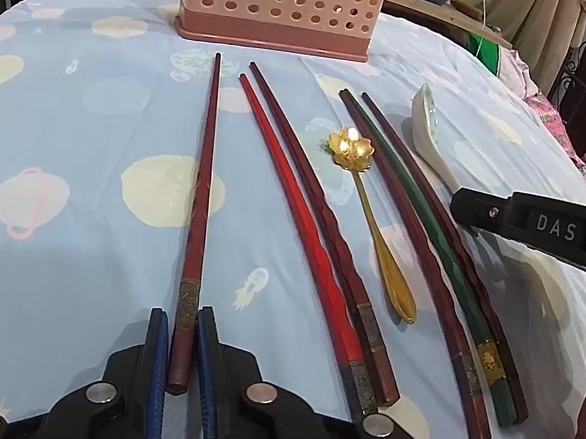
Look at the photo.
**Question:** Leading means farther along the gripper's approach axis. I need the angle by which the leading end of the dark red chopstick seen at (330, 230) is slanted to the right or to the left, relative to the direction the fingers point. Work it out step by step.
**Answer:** Ends: upper (250, 62); lower (390, 405)
Axis, lower to upper (right, down, forward): [-0.27, -0.74, 0.61]
Fingers: [-0.29, -0.26, 0.92]
Result: to the left by 5 degrees

